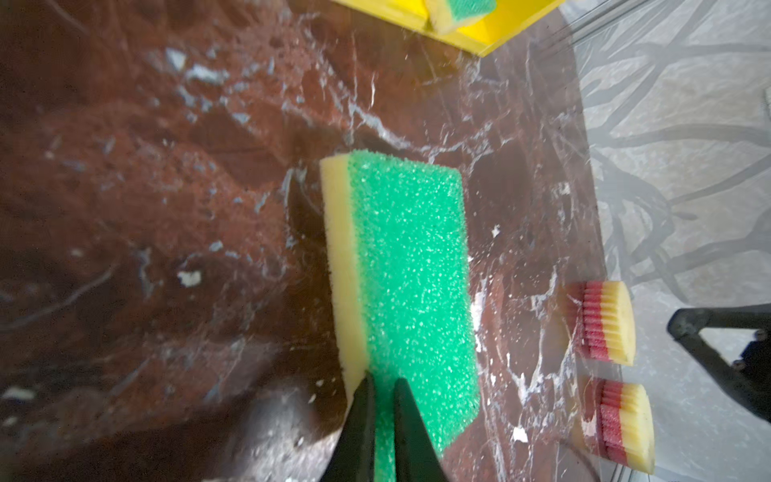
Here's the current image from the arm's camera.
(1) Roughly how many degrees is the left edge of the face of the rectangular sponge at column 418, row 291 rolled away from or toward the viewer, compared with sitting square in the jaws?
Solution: 42° toward the viewer.
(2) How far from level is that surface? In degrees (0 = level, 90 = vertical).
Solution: 4°.
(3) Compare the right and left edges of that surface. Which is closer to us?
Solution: The left edge.
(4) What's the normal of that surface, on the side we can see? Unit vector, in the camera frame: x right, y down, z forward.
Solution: (0.68, -0.07, -0.73)
